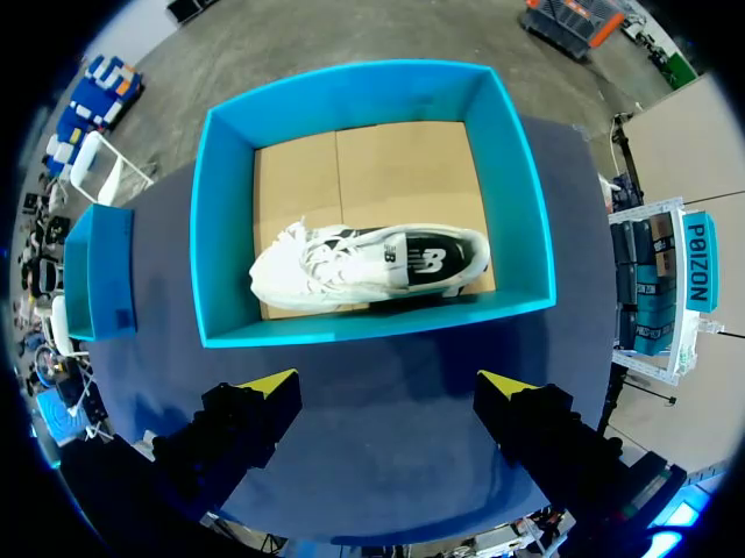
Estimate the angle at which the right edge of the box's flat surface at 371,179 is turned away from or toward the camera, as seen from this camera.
Toward by 3°
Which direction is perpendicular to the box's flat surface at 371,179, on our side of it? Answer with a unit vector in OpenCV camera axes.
[-0.05, 0.01, -1.00]
